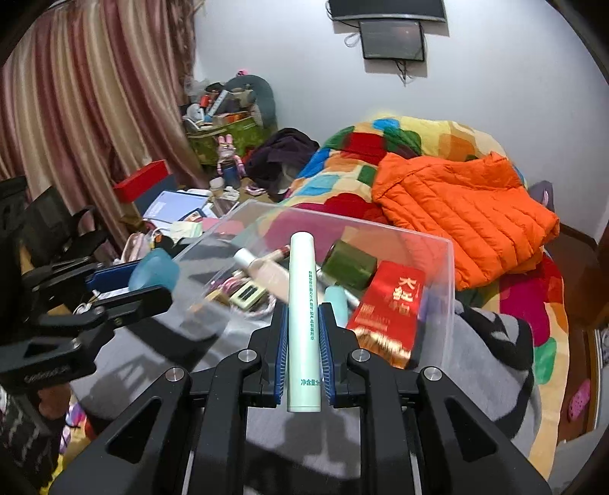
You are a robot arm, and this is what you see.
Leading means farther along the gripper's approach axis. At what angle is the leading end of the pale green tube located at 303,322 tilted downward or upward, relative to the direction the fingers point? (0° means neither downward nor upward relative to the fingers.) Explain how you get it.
Ends: upper 304,232; lower 302,412
Axis, lower to upper (right, down, forward): [0.00, -0.72, 0.70]
Fingers: [-0.02, -0.23, 0.97]
Result: 32 degrees upward
